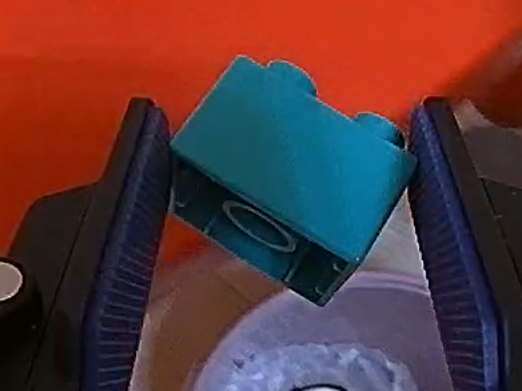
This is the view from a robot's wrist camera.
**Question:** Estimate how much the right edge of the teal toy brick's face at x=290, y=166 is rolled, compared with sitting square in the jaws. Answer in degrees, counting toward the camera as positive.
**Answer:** -7

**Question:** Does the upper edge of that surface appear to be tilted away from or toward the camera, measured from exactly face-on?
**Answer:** Away

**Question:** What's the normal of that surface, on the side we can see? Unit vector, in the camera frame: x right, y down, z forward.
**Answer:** (0.10, -0.25, -0.96)

